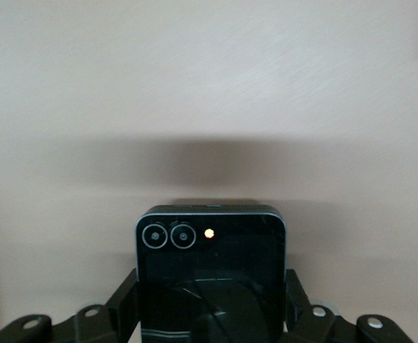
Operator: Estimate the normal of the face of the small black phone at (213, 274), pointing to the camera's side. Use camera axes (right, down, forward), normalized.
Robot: [-0.08, 0.09, -0.99]
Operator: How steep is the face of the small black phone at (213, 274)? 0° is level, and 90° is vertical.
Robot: 7°.
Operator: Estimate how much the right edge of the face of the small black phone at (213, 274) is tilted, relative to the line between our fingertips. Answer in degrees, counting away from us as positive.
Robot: 0
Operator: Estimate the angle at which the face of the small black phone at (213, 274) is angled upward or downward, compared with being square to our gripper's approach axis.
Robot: Down by 1°.
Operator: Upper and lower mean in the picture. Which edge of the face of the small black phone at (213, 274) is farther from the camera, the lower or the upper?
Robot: Lower.
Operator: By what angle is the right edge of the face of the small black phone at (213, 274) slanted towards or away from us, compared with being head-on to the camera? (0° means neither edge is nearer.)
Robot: Towards by 4°.
